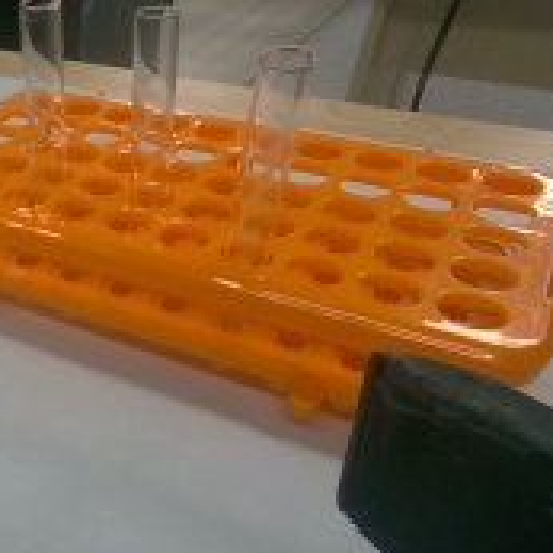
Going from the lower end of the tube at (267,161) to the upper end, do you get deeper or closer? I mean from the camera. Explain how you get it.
Ends: upper (290,46); lower (247,265)
Axis, lower to upper (right, down, forward): [0.15, -0.79, -0.60]
Result: closer
